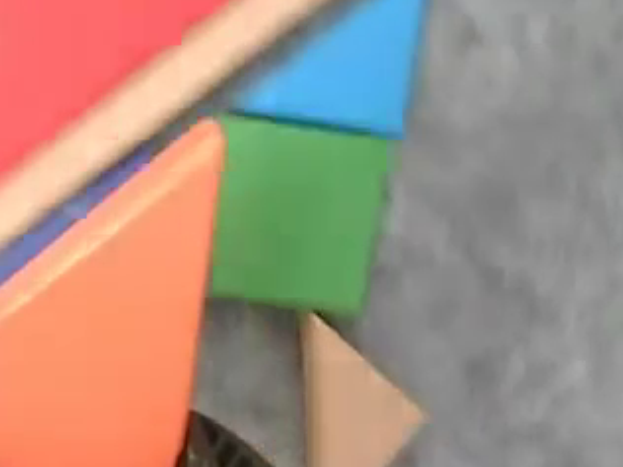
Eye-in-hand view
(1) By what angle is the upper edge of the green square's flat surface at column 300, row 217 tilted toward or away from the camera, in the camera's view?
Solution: 4 degrees toward
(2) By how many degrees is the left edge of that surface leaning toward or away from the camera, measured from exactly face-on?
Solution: 21 degrees toward
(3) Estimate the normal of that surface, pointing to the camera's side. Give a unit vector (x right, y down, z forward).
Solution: [0.37, 0.08, -0.92]
